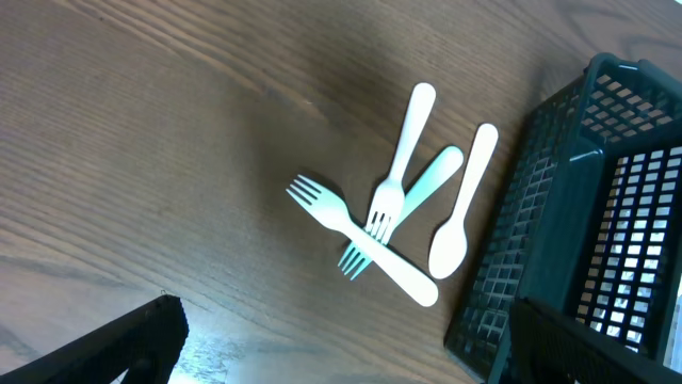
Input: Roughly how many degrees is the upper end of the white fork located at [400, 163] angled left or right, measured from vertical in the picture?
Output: 18 deg right
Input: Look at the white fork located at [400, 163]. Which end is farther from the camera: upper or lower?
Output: the upper end
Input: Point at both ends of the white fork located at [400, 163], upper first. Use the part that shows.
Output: [427, 83] and [375, 239]
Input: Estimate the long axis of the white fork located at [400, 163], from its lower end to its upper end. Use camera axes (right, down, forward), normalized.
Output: (0.34, -0.89, 0.31)
